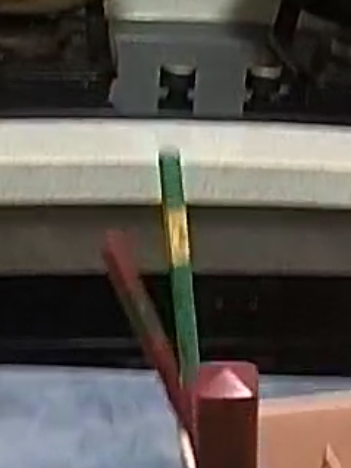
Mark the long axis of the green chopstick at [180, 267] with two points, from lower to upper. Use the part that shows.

[191, 384] and [168, 149]

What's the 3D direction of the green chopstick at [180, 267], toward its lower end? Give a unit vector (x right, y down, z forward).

(0.10, 0.99, 0.14)

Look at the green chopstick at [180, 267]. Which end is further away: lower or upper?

The lower end.

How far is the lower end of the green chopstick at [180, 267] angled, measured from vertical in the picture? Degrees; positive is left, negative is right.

-6

